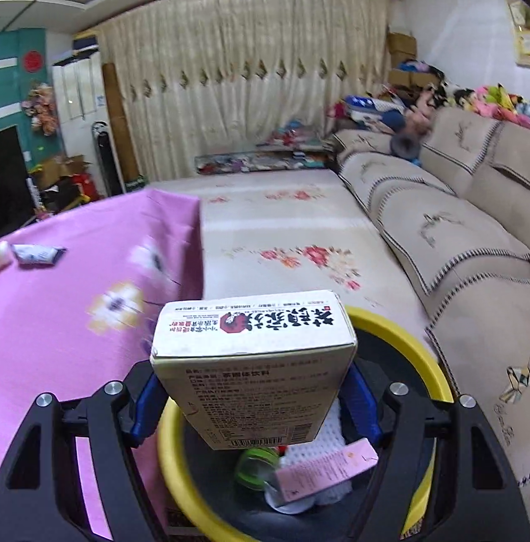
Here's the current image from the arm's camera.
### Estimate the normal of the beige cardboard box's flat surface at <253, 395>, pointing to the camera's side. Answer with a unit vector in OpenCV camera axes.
[0.09, 0.55, -0.83]

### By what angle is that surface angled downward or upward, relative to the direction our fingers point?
downward by 19 degrees

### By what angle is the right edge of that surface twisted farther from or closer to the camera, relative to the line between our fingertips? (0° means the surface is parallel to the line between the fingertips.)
farther from the camera by 3 degrees

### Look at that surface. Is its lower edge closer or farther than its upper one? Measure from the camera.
farther

